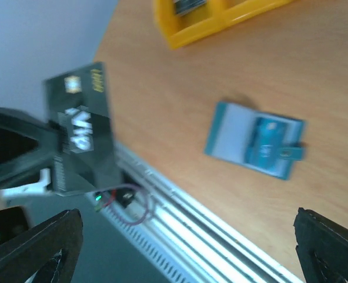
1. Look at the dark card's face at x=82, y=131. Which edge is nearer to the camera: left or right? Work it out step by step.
Normal (right, down, forward): [-0.25, -0.01, -0.97]
Result: the right edge
